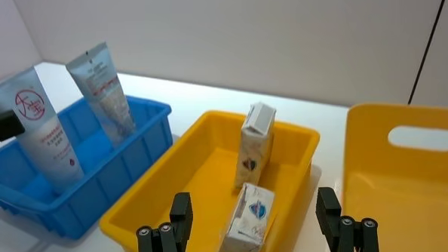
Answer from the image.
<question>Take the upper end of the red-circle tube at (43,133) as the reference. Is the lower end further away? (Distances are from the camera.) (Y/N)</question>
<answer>Y</answer>
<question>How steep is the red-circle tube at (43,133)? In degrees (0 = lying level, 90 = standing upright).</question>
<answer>84 degrees</answer>
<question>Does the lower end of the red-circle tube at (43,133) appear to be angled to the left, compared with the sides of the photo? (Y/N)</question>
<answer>N</answer>
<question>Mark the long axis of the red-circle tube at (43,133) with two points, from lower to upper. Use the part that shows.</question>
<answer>(71,189) and (12,71)</answer>
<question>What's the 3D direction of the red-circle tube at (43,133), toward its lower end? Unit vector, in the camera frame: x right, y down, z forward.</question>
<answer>x=0.02, y=0.83, z=0.55</answer>
